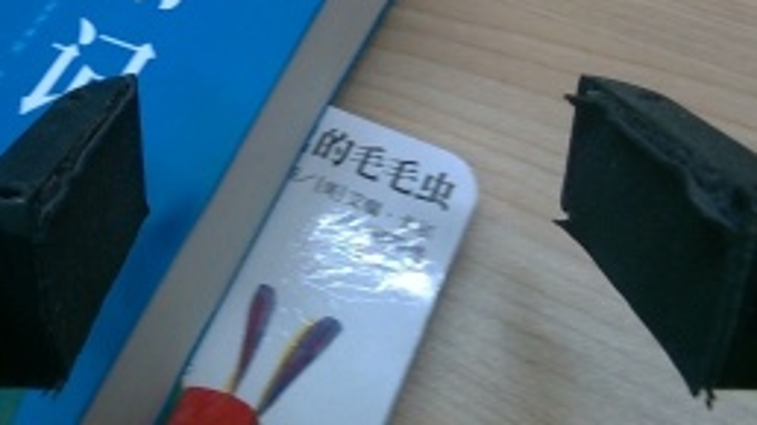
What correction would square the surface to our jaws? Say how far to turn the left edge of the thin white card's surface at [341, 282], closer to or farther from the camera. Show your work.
Normal (right, down, forward): (-0.06, -0.34, -0.94)
Line between the fingertips: (0.99, -0.01, 0.13)
Result: Turn it 10 degrees closer to the camera.

